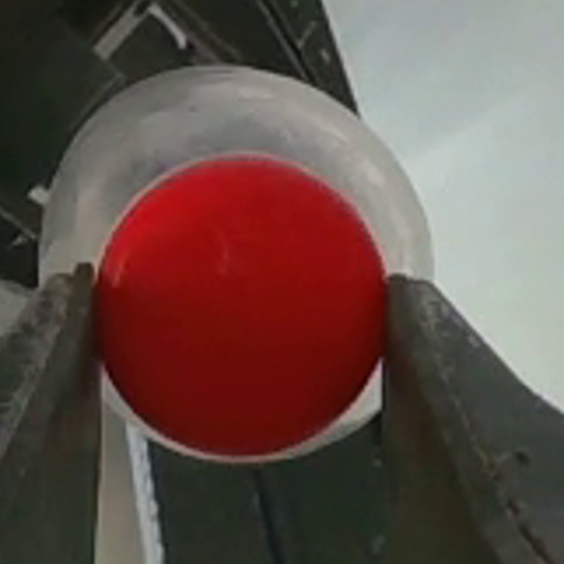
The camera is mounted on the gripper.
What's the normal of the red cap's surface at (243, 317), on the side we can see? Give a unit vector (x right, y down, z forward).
(0.04, 0.05, -1.00)
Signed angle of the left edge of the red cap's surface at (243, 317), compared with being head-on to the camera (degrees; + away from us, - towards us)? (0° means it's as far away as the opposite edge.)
-1
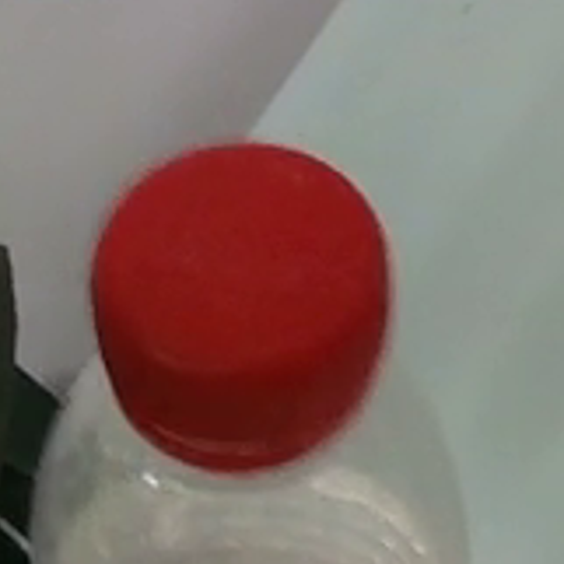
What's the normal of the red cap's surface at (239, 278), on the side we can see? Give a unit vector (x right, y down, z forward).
(-0.05, -0.38, -0.92)
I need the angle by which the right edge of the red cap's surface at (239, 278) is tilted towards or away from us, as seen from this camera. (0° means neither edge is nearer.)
5° towards
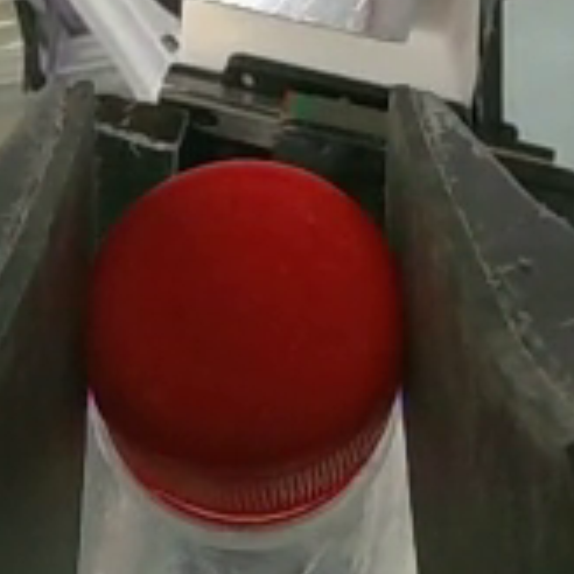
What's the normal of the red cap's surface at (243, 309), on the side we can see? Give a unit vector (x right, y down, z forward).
(0.08, -0.37, -0.93)
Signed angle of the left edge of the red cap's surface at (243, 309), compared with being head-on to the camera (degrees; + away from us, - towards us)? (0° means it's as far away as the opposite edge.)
-3
